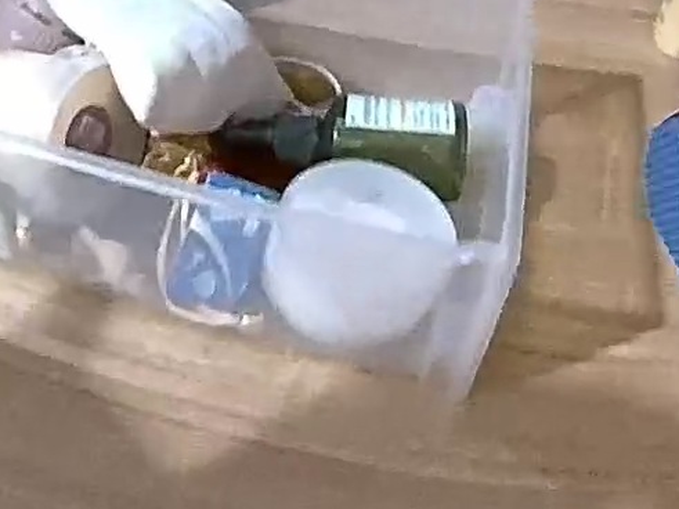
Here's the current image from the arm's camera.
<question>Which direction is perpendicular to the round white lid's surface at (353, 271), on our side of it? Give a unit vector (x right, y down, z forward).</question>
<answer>(-0.24, 0.76, -0.60)</answer>
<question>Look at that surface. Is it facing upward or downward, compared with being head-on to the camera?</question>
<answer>down</answer>
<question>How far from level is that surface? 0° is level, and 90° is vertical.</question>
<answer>86°</answer>
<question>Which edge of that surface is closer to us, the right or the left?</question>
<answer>right</answer>
